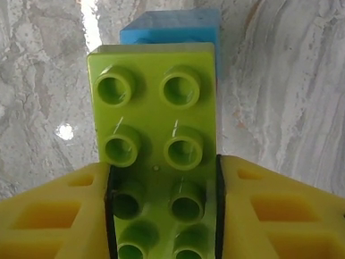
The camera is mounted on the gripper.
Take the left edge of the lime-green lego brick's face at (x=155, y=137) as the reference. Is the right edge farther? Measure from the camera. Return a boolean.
False
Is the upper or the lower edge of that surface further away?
Lower.
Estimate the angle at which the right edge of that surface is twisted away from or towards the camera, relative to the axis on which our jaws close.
7 deg towards.
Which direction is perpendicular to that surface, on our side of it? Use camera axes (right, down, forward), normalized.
[-0.09, 0.45, -0.89]
